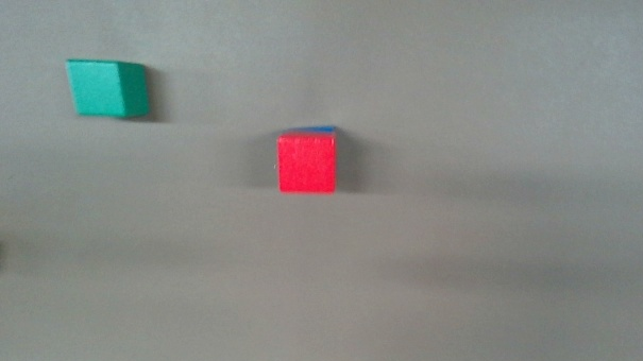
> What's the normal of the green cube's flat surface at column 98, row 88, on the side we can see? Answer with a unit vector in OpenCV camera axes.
[-0.07, 0.22, -0.97]
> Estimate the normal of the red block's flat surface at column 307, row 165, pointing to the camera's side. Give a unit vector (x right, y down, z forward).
[-0.07, 0.25, -0.97]
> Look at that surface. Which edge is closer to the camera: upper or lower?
the upper edge
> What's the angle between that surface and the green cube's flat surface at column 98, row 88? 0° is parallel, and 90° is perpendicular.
2 deg
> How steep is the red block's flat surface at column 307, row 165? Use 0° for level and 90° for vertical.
3 deg
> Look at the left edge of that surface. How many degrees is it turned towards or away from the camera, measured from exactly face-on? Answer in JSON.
{"direction": "away", "degrees": 6}
